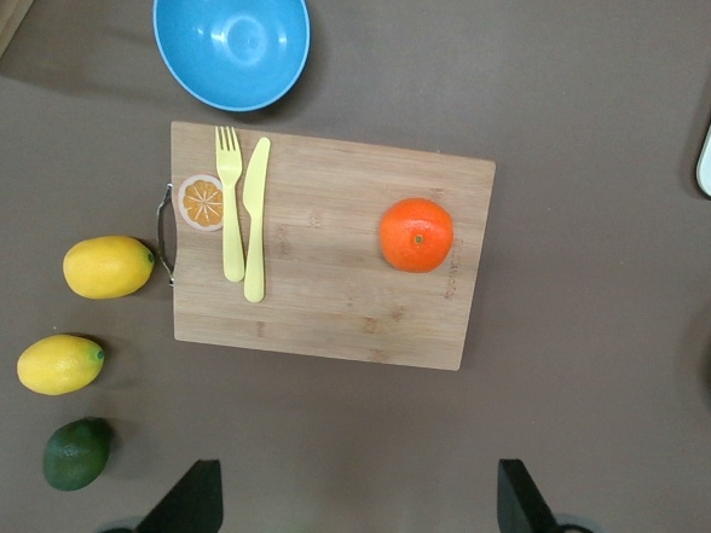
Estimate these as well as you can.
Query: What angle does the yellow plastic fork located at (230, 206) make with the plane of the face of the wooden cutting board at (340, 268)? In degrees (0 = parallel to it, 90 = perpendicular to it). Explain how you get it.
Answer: Ends: lower (234, 281); upper (227, 127)
Axis, upper to lower (right, down, forward): [-0.02, 0.97, 0.23]
Other normal: [-0.06, 0.24, -0.97]
Result: 1°
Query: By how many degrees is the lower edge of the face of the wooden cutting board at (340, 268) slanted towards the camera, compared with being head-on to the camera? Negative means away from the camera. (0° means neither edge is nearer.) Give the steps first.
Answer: Normal (right, down, forward): [-0.06, 0.24, -0.97]
Result: -14
